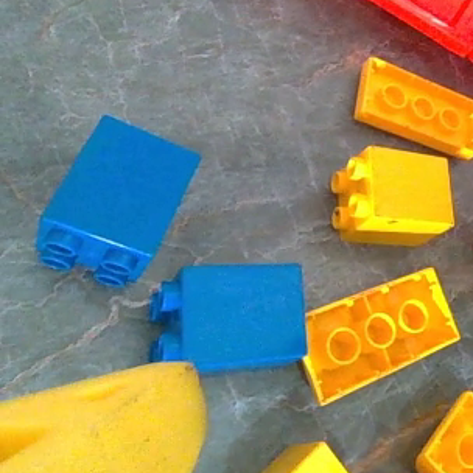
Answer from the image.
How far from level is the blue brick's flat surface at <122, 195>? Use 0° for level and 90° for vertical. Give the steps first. Normal (right, down, forward): (0.26, -0.30, -0.92)
Up: (0.27, -0.29, -0.92)
Result: 1 deg
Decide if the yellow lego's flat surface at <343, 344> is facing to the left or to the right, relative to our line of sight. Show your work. Normal (right, down, forward): (0.30, -0.27, -0.92)
Result: Right
